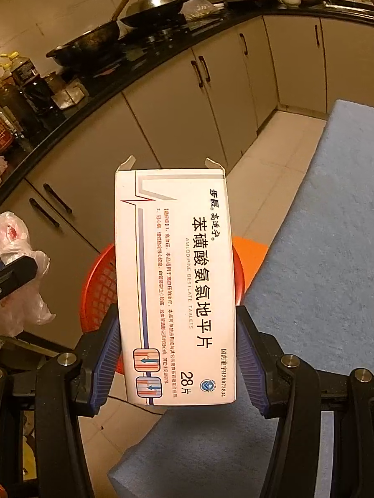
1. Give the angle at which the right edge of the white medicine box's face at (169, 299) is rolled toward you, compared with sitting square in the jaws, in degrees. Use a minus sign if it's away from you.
0
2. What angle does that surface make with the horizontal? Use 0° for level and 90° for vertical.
33 degrees.
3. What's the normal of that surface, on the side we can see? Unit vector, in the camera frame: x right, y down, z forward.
x=0.04, y=-0.07, z=-1.00
